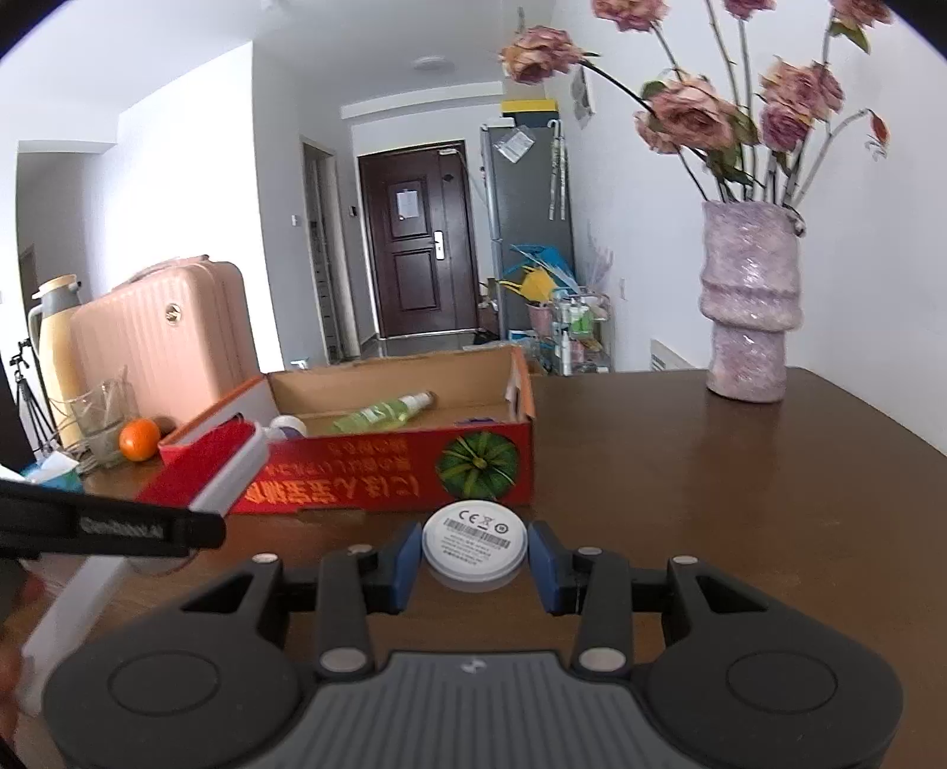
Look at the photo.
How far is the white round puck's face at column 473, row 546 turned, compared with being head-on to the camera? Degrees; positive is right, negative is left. -2
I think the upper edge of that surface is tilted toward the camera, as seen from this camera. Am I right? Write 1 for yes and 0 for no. 0
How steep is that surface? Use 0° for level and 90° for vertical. 10°
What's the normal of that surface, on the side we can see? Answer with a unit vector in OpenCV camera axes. (-0.02, -0.90, -0.44)
